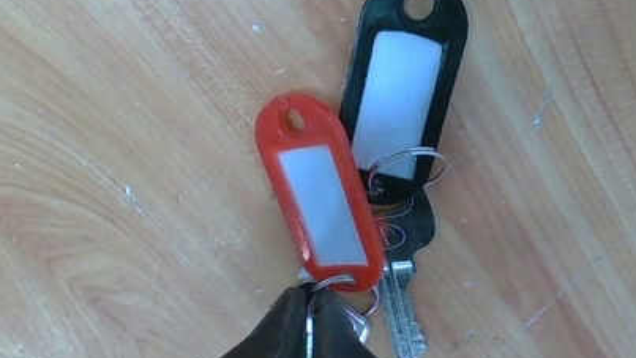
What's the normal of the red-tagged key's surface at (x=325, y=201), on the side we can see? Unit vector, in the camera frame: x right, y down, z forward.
x=-0.15, y=0.33, z=-0.93
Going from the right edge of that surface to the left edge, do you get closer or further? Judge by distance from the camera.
further
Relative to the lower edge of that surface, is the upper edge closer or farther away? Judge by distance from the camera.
closer
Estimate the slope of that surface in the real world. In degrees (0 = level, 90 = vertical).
5 degrees
